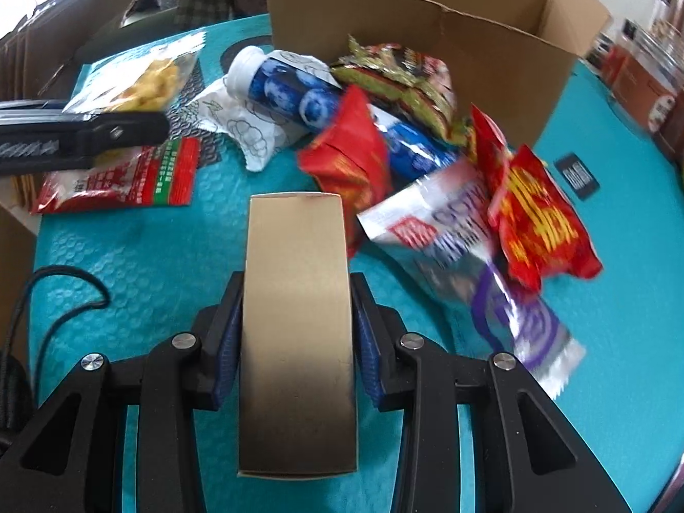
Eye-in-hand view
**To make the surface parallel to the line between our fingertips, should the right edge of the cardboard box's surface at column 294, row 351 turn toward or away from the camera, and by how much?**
turn it 1 degree away from the camera

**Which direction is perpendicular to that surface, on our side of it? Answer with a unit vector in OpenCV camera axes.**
[0.11, -0.42, -0.90]

